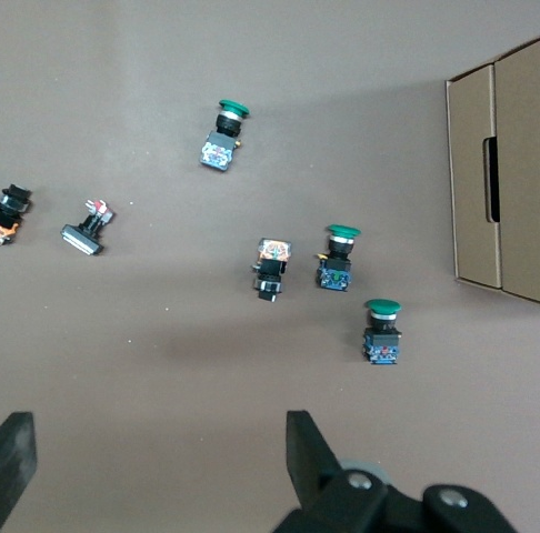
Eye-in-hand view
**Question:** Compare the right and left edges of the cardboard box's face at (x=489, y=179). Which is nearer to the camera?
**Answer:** the right edge

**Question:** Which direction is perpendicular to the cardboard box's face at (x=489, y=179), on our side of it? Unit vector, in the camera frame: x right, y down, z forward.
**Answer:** (-0.98, 0.12, -0.12)

